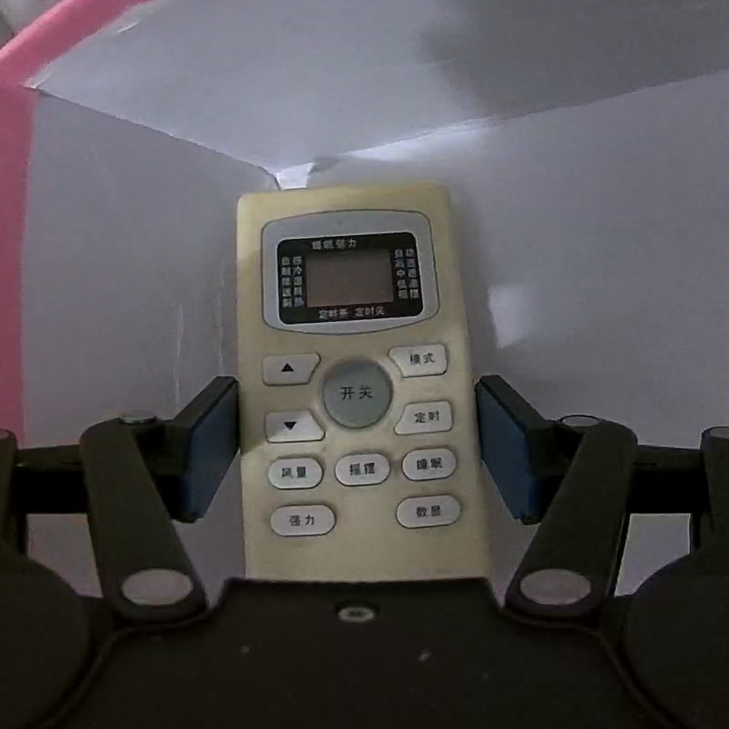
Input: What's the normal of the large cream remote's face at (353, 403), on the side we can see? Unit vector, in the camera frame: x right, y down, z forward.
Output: (-0.05, -0.07, -1.00)
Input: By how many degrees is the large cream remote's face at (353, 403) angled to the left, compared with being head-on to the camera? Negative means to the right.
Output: 4
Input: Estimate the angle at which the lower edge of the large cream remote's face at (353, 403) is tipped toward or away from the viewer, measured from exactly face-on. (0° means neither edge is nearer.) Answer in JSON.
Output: {"direction": "toward", "degrees": 1}
